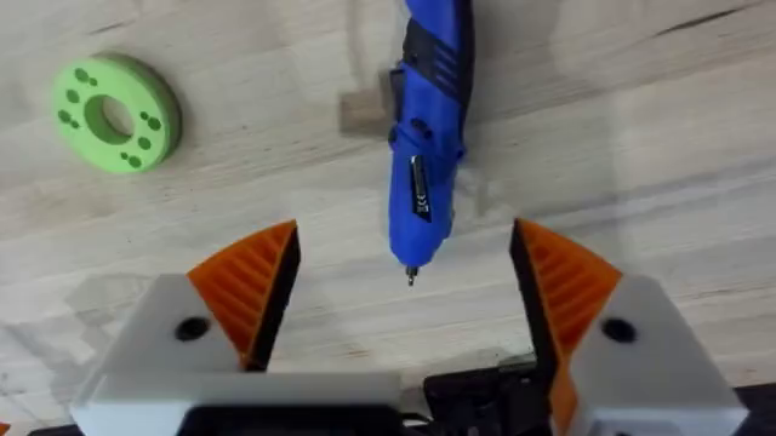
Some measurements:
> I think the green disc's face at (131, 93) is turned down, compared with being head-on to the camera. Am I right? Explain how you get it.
Normal (right, down, forward): (-0.08, 0.46, -0.89)
Result: yes
